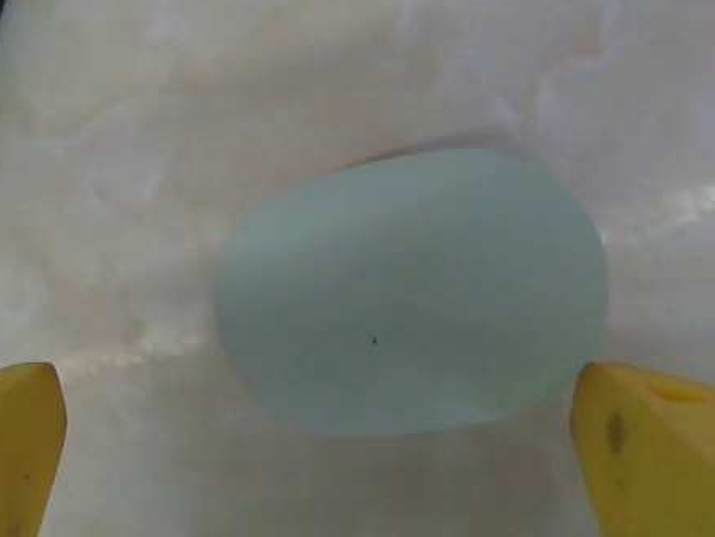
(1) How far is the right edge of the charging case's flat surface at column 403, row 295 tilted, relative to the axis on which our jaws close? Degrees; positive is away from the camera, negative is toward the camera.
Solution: -15
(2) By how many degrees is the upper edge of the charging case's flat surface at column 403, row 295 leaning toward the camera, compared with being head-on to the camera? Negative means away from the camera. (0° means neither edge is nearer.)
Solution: 10
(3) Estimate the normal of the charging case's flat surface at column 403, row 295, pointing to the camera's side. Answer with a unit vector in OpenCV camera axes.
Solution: (-0.19, 0.13, -0.97)
